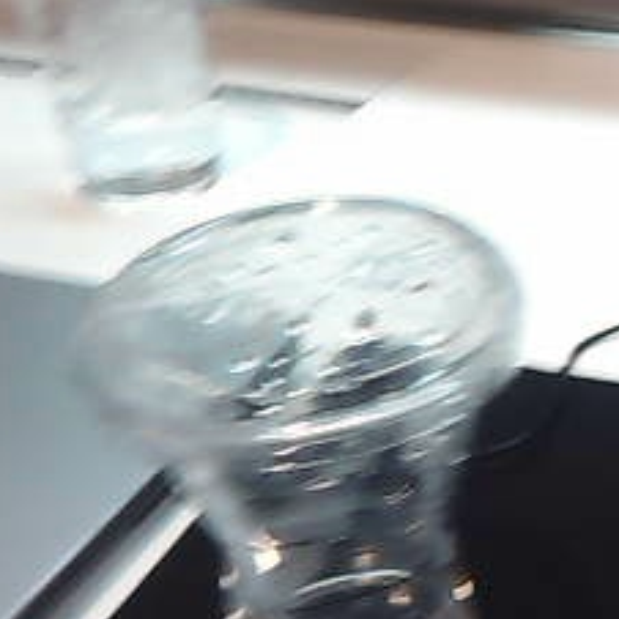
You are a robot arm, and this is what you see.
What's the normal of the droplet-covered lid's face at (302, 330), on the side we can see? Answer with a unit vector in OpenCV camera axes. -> [-0.14, -0.80, -0.58]
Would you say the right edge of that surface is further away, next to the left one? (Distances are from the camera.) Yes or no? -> No
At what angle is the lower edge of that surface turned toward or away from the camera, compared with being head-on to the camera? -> Toward by 53 degrees
